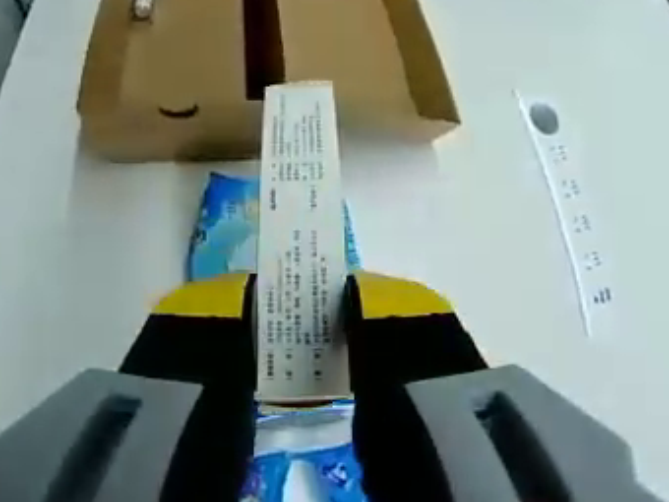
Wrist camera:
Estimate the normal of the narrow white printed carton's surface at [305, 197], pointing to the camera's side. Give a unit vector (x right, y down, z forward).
(0.05, -0.33, -0.94)
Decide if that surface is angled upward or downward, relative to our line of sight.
up
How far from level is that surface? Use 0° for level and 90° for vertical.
10 degrees
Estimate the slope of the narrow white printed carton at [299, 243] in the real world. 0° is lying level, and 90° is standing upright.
9 degrees
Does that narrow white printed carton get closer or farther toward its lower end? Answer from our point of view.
closer
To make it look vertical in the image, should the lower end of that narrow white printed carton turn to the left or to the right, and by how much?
turn it right by 1 degree
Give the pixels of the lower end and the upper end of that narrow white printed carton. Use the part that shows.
[295, 404] and [303, 80]
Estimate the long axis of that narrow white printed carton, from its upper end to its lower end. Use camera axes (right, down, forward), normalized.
(0.02, 0.93, -0.37)
